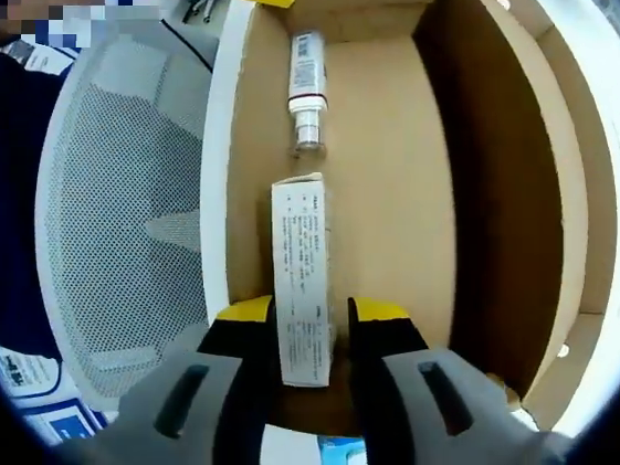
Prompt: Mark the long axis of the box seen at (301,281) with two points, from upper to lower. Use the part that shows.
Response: (298,174) and (307,387)

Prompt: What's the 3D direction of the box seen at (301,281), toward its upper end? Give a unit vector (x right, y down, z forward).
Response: (-0.04, -1.00, 0.05)

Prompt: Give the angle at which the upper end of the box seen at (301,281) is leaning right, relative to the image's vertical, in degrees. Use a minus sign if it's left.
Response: -2

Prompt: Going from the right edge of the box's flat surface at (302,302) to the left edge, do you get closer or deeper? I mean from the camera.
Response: Deeper.

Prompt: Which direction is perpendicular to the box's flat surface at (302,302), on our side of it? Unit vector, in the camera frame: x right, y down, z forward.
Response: (-0.21, -0.05, -0.98)

